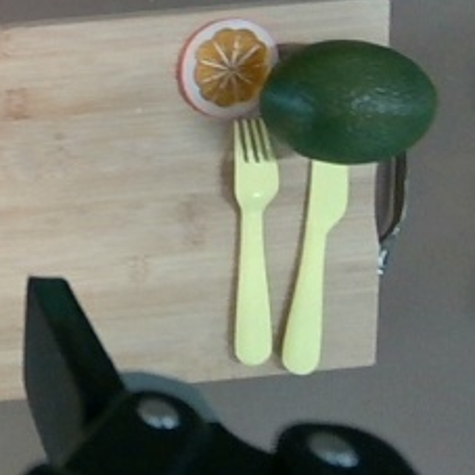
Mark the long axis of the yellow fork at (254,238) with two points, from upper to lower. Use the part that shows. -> (256,120) and (252,364)
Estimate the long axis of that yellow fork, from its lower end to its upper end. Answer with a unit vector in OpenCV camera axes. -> [0.06, -0.88, -0.48]
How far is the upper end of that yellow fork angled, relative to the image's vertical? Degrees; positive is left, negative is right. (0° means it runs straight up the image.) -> -1
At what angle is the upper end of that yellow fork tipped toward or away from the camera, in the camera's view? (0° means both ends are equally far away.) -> toward the camera by 29°
